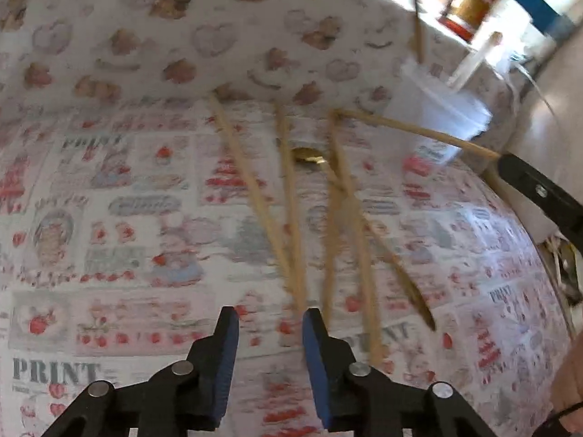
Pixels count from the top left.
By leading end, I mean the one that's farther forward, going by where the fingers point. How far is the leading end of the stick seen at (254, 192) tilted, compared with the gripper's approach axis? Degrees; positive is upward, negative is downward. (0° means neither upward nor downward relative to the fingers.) 47
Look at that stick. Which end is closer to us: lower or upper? The lower end
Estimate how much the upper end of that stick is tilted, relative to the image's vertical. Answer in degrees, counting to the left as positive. 24
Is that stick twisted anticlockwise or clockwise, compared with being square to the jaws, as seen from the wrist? Anticlockwise
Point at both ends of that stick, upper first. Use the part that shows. (211, 93) and (297, 292)
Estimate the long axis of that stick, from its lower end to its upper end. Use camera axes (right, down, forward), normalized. x=-0.38, y=-0.79, z=0.47
